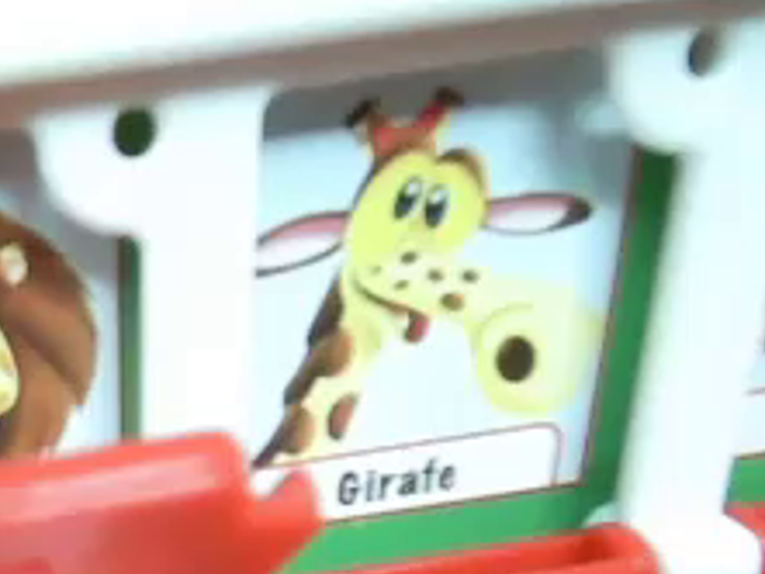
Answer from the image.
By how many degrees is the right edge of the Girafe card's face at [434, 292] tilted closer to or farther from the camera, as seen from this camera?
Farther from the camera by 30 deg
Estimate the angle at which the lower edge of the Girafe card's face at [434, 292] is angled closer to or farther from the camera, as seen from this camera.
Farther from the camera by 17 deg
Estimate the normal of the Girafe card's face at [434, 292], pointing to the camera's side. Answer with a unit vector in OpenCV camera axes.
x=0.46, y=0.24, z=-0.85
